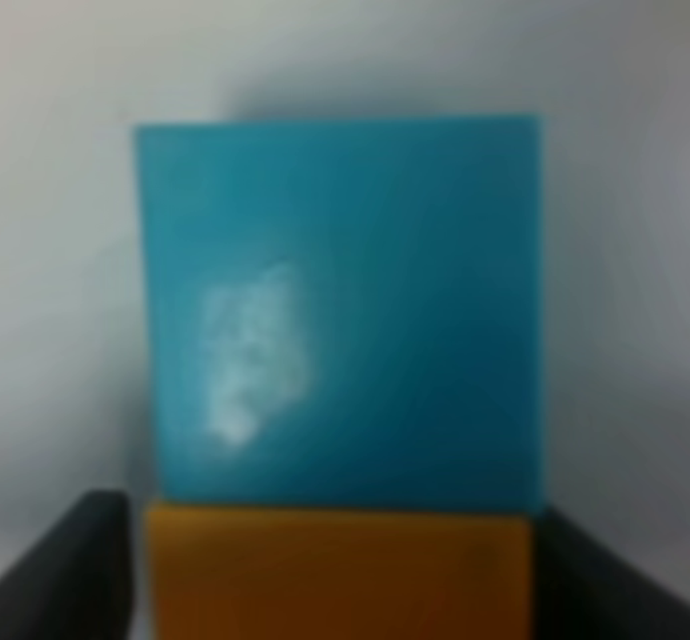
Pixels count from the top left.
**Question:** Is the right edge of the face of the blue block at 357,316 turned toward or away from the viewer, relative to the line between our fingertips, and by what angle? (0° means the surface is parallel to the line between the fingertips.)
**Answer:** 8 degrees toward the viewer

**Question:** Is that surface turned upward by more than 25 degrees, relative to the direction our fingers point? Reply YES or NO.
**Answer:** NO

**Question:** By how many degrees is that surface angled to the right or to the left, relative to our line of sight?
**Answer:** 0 degrees

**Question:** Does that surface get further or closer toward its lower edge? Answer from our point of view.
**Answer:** further

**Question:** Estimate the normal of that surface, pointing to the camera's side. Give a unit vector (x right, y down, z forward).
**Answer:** x=-0.01, y=0.15, z=-0.99

